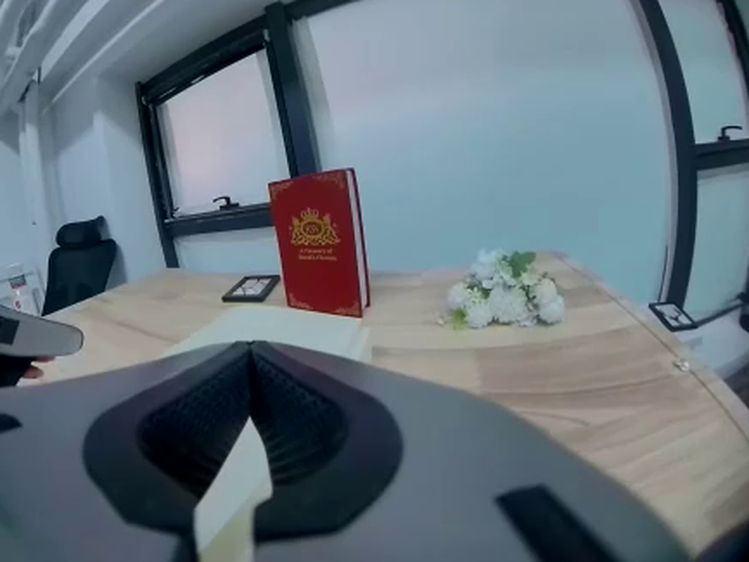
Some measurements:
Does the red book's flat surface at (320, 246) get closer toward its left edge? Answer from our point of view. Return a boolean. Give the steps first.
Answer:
Normal (right, down, forward): [-0.31, 0.36, -0.88]
Result: False
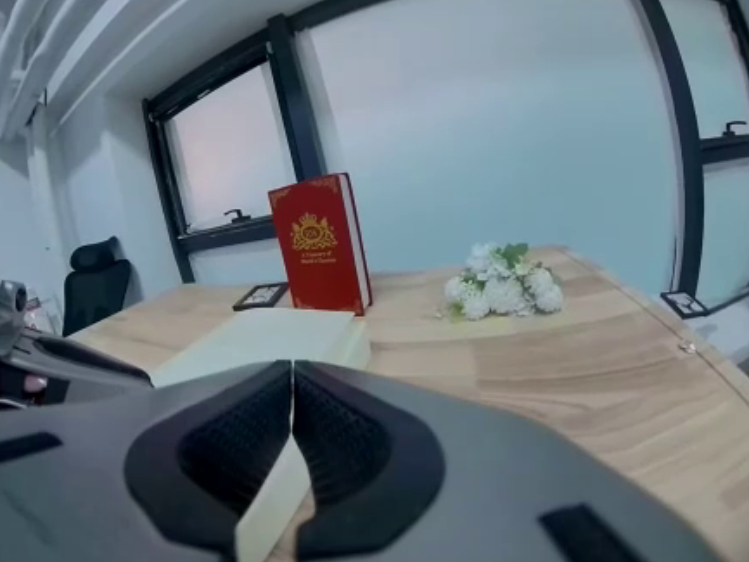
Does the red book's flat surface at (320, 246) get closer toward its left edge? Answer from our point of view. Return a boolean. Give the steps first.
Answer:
Normal (right, down, forward): [-0.35, 0.36, -0.86]
Result: False
